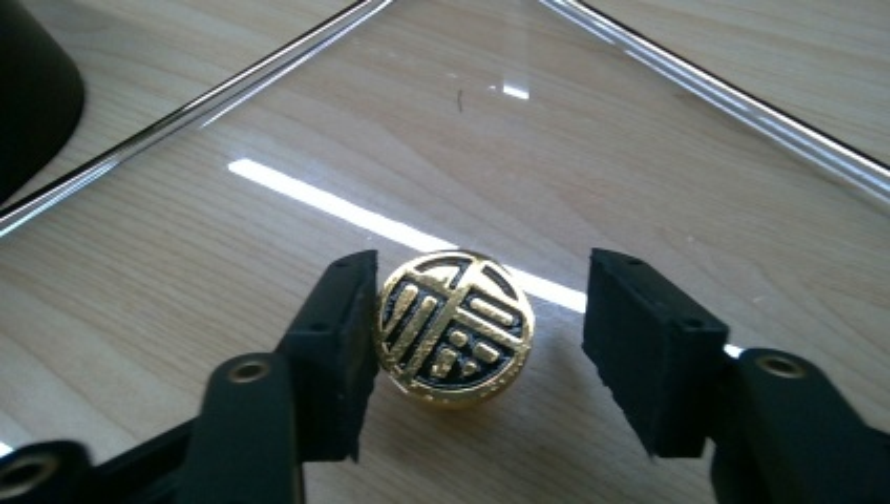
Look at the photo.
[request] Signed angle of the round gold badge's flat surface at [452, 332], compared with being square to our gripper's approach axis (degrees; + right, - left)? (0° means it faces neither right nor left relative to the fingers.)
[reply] -4
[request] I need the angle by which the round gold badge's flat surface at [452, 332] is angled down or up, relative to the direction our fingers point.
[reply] 42° up
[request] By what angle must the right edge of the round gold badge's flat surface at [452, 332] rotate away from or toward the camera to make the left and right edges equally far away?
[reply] Turn it 2° away from the camera
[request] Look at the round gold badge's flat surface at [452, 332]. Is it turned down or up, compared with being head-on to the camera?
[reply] Up
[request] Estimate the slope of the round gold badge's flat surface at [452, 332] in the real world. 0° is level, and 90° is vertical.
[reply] 3°
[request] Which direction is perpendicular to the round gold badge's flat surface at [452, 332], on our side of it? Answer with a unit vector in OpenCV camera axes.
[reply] [-0.05, -0.42, -0.91]
